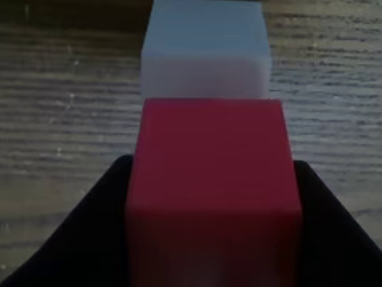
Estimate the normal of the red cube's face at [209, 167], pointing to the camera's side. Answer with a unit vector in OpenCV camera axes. [0.01, -0.74, -0.68]
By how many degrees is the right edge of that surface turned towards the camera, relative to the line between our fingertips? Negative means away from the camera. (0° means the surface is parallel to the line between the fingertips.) -3
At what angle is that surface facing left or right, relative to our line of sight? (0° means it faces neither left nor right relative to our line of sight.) Right by 3 degrees
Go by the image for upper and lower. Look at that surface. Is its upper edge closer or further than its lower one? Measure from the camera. Further
